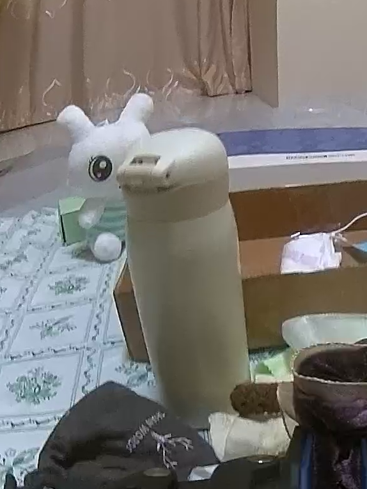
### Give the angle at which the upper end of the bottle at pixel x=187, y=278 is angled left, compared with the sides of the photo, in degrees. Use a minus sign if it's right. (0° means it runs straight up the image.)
7

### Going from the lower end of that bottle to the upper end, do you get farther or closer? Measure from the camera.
closer

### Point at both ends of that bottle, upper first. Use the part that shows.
x=175, y=129 and x=210, y=427

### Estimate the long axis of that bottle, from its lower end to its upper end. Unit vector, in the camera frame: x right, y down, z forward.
x=-0.11, y=-0.93, z=-0.36

